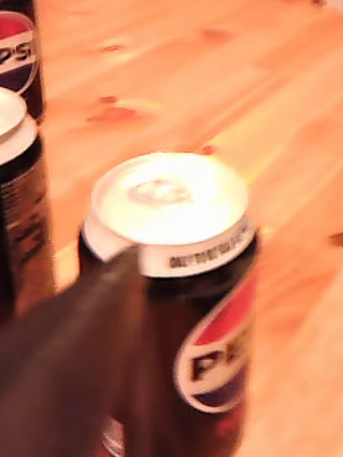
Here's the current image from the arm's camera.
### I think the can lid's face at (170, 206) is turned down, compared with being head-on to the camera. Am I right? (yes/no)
no

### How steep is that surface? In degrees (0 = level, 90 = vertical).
1°

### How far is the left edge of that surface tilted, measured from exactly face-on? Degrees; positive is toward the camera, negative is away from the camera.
-1

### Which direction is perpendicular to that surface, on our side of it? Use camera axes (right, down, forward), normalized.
(-0.01, -0.79, -0.61)

